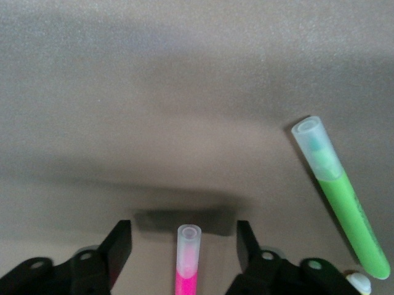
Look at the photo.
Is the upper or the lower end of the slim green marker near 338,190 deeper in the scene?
the lower end

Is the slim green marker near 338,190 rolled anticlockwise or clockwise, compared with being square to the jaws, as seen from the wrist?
anticlockwise

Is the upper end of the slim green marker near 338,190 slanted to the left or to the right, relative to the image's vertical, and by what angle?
to the left by 26°

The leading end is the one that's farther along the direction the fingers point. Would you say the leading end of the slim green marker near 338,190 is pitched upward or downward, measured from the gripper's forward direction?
downward

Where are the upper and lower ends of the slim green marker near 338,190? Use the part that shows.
304,119 and 383,279

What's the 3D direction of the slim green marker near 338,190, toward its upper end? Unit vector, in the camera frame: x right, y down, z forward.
[-0.55, -0.78, -0.31]

